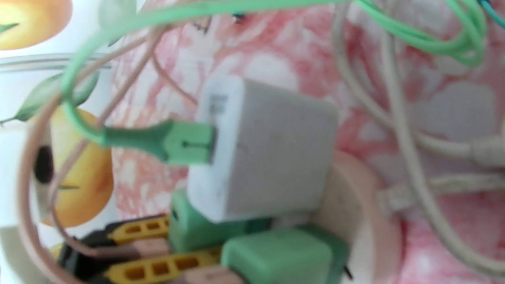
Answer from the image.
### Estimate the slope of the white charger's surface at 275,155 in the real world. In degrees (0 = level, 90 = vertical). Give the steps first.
Normal (right, down, forward): [0.54, 0.18, -0.82]
Up: [-0.78, -0.02, -0.63]
Result: 85°

